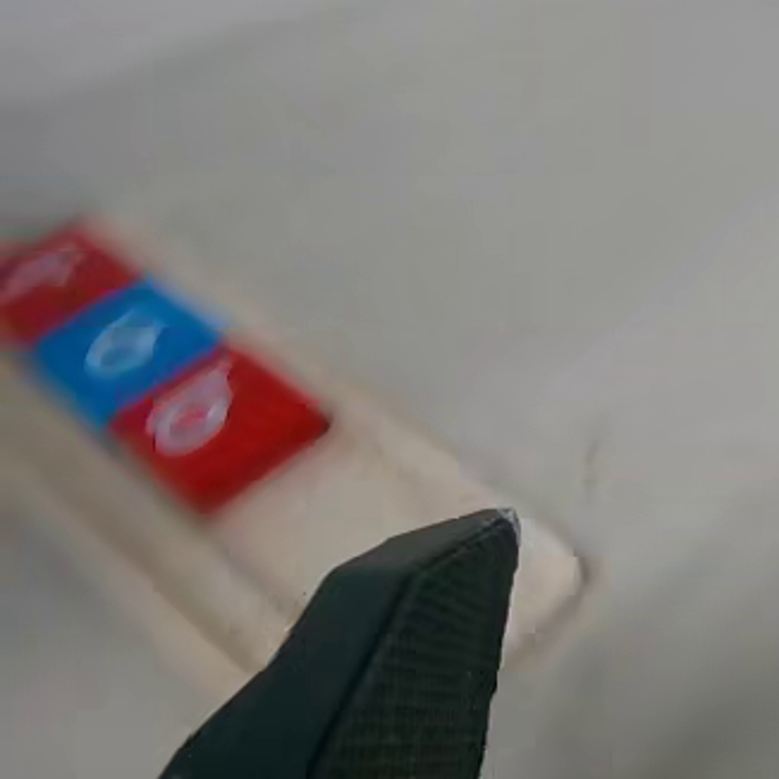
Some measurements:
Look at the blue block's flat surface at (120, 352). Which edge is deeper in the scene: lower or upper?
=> upper
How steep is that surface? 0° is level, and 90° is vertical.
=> 2 degrees
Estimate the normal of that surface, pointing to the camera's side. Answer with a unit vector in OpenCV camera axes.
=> x=-0.29, y=-0.65, z=-0.70
